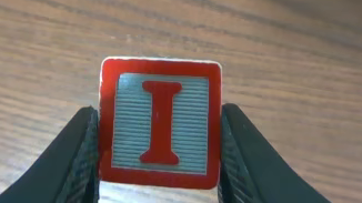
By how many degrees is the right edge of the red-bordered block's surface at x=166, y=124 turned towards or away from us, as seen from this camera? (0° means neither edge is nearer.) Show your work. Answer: Normal (right, down, forward): [-0.04, 0.06, -1.00]
Result: 5 deg towards us
